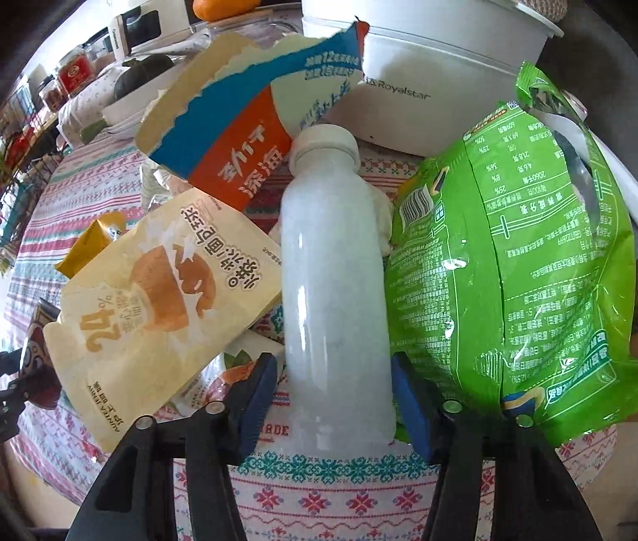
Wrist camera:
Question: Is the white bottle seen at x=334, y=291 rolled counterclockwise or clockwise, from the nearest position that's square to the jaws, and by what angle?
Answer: 6° counterclockwise

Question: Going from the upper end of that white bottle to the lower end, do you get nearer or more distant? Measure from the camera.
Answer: Nearer

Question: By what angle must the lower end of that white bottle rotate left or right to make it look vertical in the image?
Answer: Turn it 5° left

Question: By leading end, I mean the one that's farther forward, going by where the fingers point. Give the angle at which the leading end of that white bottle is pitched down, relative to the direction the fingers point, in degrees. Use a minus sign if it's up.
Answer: -66

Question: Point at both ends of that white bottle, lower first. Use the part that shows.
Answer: x=349, y=457 and x=319, y=125

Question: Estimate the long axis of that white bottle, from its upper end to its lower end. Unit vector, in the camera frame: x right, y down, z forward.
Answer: [0.08, 0.97, -0.25]

